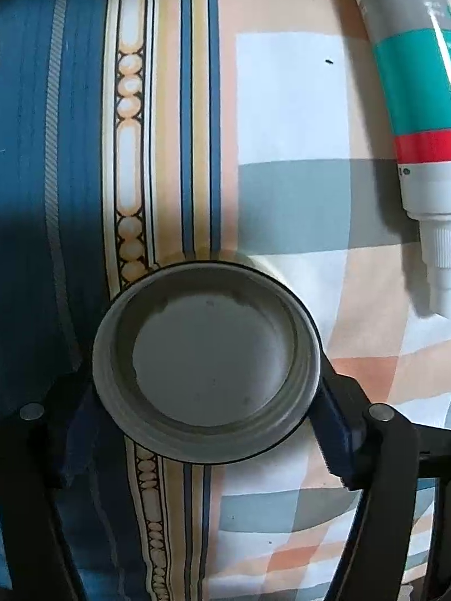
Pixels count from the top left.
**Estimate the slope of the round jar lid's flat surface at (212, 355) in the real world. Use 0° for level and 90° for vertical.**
11°

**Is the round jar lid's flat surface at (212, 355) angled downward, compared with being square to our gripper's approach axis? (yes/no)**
no

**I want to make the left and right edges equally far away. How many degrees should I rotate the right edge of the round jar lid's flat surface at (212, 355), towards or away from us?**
turn it 1° towards us

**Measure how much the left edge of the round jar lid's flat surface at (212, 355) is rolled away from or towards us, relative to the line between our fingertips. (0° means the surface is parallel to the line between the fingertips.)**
1° away

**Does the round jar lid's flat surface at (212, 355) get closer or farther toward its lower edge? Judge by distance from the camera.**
farther

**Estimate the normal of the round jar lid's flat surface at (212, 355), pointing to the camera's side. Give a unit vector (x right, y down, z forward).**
x=0.05, y=0.14, z=-0.99

